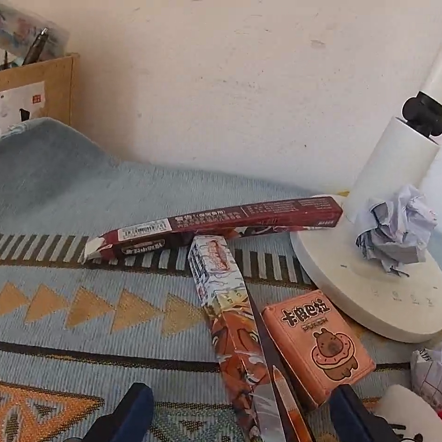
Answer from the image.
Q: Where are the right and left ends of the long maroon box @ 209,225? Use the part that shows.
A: 341,209 and 79,254
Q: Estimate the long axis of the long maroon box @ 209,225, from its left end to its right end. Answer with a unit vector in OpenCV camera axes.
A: [0.94, -0.15, 0.32]
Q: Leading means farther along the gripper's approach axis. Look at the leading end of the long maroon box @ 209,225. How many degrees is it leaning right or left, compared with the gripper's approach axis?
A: 68° right
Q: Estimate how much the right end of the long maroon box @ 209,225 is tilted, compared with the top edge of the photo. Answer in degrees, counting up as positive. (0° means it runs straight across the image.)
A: 10
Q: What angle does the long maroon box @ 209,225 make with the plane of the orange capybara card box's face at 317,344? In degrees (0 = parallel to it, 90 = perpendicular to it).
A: 5°
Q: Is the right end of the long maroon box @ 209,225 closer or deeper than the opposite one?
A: deeper
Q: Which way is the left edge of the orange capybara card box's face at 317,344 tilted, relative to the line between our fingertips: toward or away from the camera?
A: toward the camera
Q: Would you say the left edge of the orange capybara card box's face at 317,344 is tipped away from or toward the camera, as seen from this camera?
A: toward the camera
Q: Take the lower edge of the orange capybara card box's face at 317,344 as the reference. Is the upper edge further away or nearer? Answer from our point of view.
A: further away
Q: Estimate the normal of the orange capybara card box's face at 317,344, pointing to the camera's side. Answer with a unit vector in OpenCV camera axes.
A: [0.17, -0.79, -0.59]
